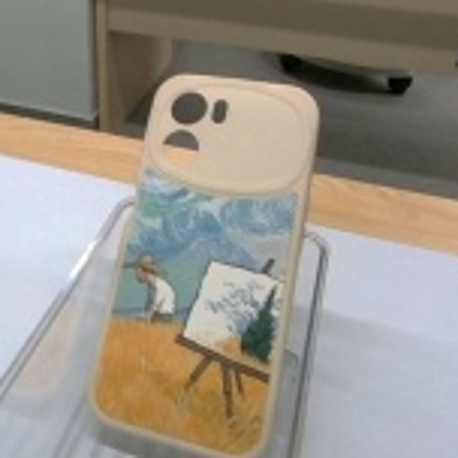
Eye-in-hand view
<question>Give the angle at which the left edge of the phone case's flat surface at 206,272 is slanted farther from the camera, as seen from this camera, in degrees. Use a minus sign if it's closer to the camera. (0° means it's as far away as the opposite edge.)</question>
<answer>8</answer>
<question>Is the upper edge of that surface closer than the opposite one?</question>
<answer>No.</answer>
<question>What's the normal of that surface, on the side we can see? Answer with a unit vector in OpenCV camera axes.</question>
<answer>(-0.10, -0.21, -0.97)</answer>
